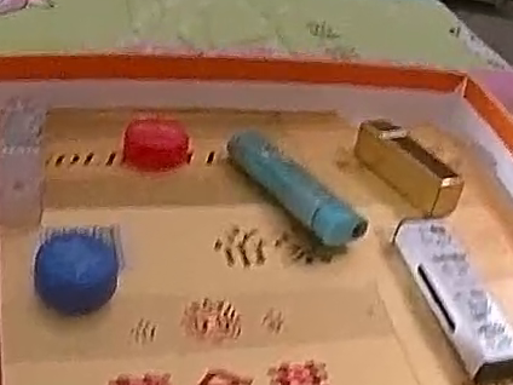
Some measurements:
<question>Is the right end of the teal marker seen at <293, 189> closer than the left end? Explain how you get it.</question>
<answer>Ends: right <355, 243>; left <232, 136>
Axis, left to right (right, down, forward): (0.54, 0.50, -0.68)
Result: Yep</answer>
